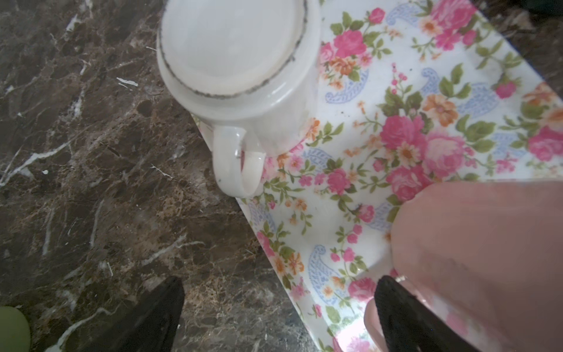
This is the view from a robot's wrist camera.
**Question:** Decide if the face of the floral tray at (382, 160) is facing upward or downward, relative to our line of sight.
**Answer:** up

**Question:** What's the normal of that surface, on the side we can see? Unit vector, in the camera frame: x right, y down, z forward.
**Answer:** (-0.13, -0.11, -0.98)

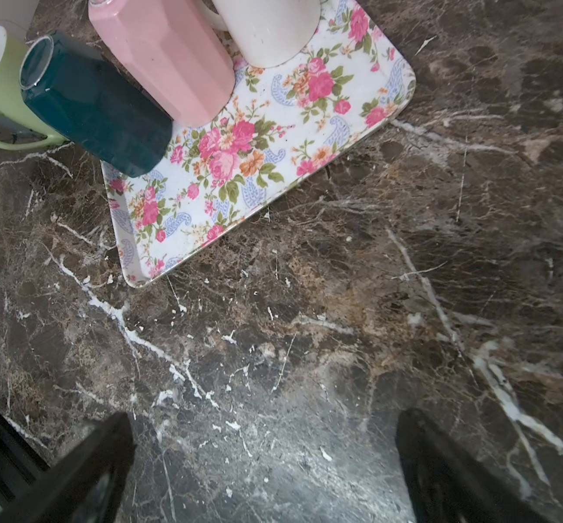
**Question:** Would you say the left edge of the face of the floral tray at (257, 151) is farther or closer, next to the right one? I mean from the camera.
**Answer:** farther

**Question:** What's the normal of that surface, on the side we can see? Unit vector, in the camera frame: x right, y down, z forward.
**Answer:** (-0.36, -0.20, -0.91)

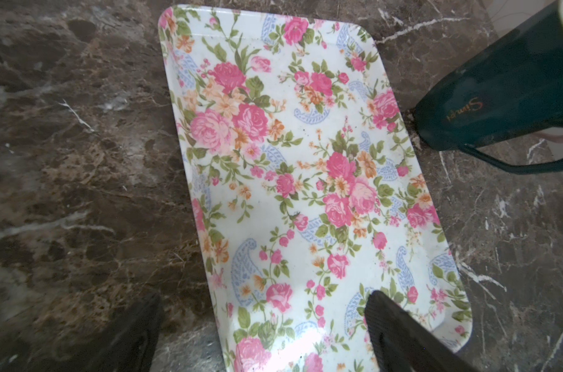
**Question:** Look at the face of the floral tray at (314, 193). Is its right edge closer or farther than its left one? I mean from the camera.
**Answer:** farther

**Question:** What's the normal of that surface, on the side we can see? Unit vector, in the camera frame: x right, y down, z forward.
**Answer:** (0.41, -0.23, -0.88)

